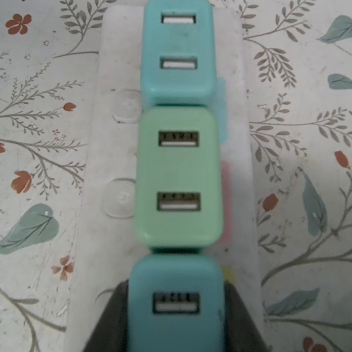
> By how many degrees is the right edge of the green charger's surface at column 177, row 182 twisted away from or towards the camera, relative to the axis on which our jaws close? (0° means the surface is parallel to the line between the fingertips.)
0°
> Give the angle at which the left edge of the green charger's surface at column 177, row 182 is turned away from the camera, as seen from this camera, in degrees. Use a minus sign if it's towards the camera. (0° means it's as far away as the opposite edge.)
-1
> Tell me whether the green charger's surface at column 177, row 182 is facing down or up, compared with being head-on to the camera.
up
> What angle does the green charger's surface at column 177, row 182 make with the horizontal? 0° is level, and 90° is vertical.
1°
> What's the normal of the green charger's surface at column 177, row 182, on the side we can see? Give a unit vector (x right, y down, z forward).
x=0.01, y=-0.21, z=-0.98
